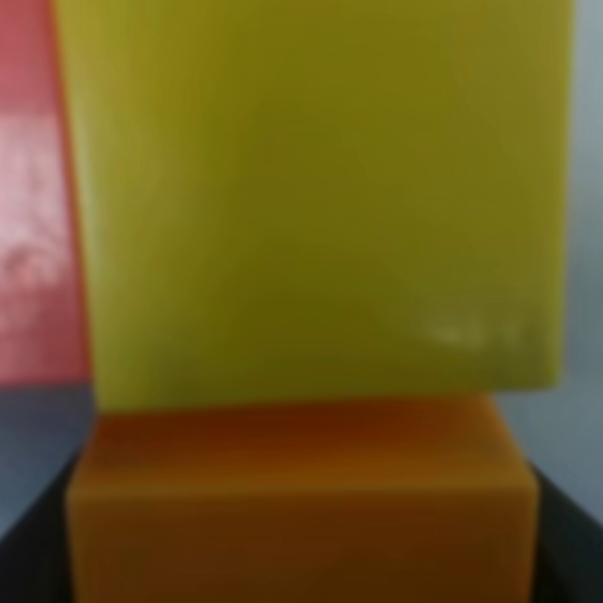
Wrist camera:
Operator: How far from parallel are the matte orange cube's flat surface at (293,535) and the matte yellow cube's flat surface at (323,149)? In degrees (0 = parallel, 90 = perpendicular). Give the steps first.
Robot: Normal (right, down, forward): (0.06, 0.32, -0.95)
Other normal: (0.06, 0.26, -0.96)
Result: 3°.
